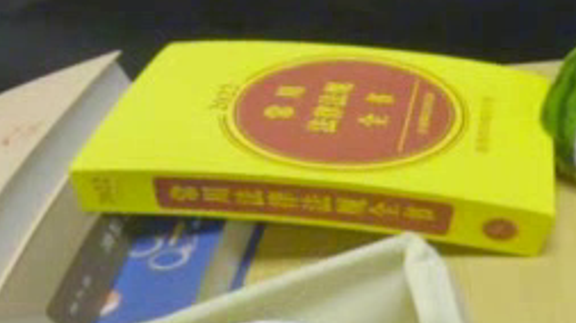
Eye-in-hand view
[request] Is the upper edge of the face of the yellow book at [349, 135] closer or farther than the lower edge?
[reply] farther
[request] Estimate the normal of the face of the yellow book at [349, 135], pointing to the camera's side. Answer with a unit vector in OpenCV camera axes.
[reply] (-0.04, -0.75, -0.66)
